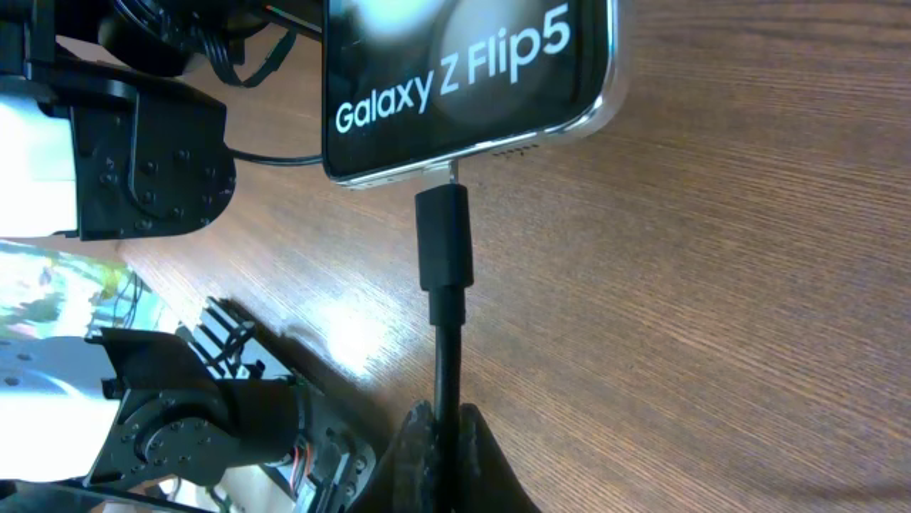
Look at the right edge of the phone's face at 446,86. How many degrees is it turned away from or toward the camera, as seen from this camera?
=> 44 deg toward the camera
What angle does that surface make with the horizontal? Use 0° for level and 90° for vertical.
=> 14 deg
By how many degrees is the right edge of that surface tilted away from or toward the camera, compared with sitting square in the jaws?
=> 41 deg toward the camera
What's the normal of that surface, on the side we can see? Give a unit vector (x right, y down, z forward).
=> (-0.65, 0.00, -0.76)
